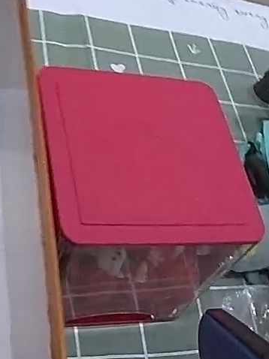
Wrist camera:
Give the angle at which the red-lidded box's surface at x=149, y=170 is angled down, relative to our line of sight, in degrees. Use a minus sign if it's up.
-37

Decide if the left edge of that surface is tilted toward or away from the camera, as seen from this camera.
Toward the camera.

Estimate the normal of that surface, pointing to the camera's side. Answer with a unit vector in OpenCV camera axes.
(0.35, -0.55, -0.76)

